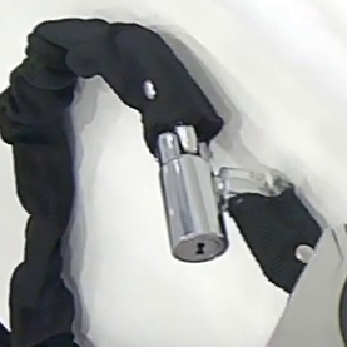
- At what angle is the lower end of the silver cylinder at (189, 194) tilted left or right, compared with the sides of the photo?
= right by 12 deg
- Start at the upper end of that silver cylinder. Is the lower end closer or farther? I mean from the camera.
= closer
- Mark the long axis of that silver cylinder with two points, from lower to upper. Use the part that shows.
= (204, 261) and (175, 126)
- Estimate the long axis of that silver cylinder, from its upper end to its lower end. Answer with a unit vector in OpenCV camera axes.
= (0.13, 0.82, -0.56)
